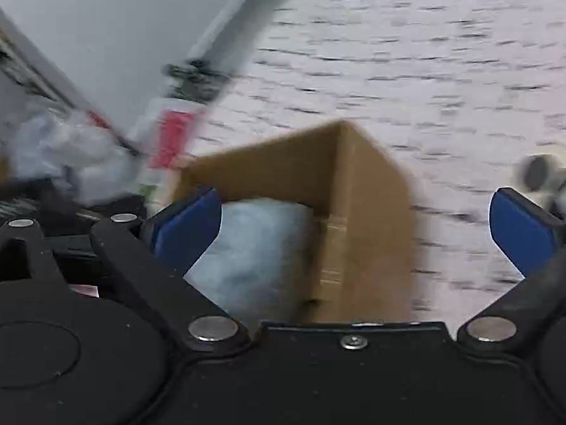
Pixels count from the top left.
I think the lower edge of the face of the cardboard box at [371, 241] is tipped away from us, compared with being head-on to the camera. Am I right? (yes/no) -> No
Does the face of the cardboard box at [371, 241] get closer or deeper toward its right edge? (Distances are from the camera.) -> Deeper
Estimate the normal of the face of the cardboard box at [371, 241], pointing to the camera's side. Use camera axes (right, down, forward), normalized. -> [0.76, -0.18, -0.63]
